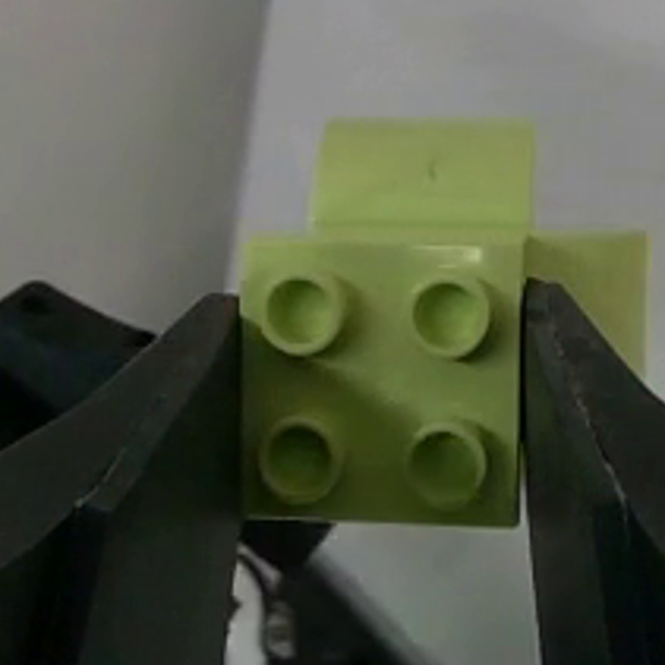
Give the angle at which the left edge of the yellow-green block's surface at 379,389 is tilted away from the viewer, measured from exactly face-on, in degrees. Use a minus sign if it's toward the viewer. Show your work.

Normal (right, down, forward): [-0.19, 0.02, -0.98]
Result: 9

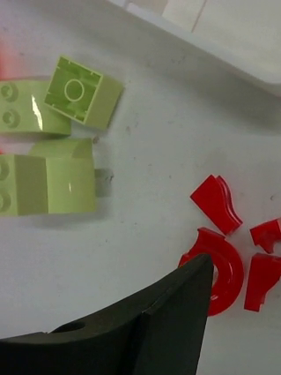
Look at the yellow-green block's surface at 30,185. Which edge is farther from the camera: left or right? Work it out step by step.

Normal (right, down, forward): [0.81, -0.03, -0.59]
Result: the right edge

